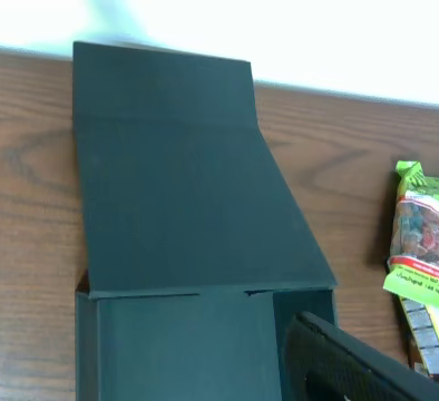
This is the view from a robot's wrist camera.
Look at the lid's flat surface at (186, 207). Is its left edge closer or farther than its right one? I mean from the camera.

closer

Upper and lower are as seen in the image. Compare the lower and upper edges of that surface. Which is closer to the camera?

the lower edge

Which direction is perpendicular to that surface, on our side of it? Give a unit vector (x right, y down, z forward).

[0.39, -0.62, -0.68]

